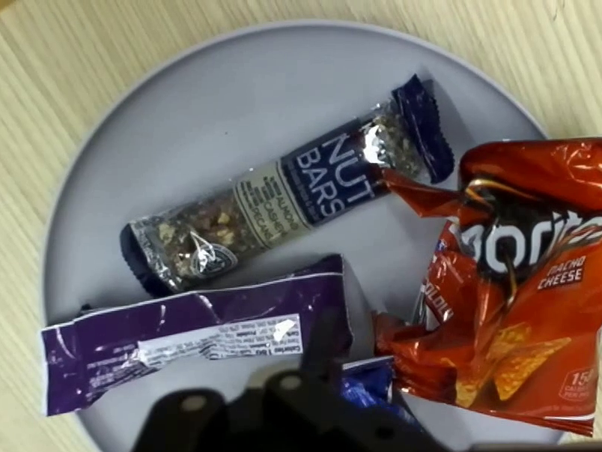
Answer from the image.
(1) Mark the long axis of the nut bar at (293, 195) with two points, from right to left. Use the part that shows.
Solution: (442, 118) and (135, 277)
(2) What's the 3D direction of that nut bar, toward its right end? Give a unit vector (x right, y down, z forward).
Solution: (0.87, -0.46, -0.18)
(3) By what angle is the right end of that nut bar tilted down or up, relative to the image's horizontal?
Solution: 27° up.
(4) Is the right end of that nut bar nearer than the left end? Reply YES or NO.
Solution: YES
